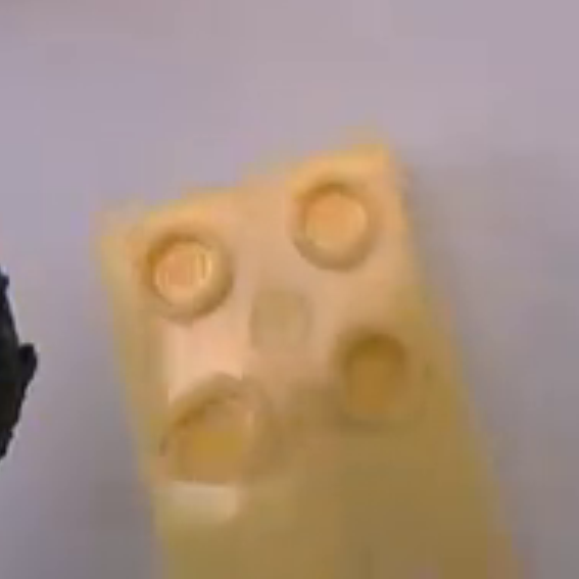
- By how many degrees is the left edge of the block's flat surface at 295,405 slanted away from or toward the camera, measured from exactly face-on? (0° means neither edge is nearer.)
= 0 deg.
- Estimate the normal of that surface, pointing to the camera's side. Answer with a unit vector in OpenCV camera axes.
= x=-0.01, y=-0.06, z=-1.00
